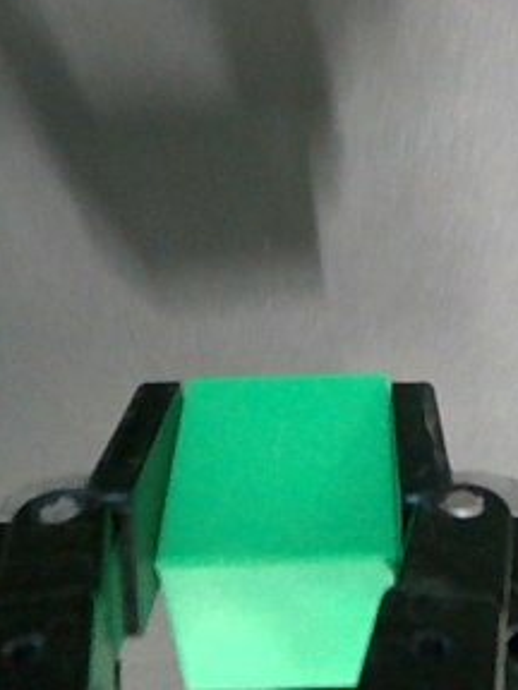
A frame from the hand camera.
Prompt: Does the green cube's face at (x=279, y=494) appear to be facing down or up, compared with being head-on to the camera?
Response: Up.

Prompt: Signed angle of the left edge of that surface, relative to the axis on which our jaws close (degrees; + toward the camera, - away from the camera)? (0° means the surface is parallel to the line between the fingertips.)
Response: -1

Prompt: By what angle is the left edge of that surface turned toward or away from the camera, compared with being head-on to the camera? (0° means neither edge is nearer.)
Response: 6° away from the camera.

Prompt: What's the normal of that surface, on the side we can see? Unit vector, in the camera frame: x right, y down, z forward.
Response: x=-0.09, y=-0.71, z=-0.70

